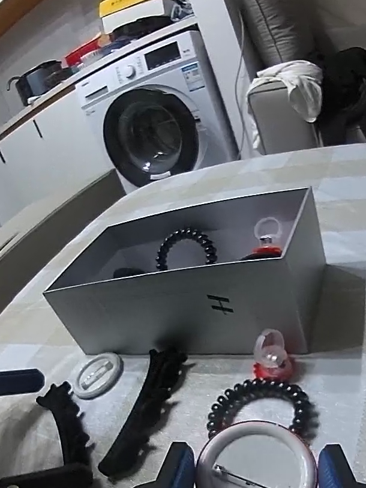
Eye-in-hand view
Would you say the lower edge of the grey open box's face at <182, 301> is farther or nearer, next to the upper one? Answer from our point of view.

farther

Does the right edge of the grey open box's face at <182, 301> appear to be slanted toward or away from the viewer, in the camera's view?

toward

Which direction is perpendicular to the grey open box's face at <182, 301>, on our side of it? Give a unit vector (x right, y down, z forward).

x=-0.40, y=0.49, z=-0.77

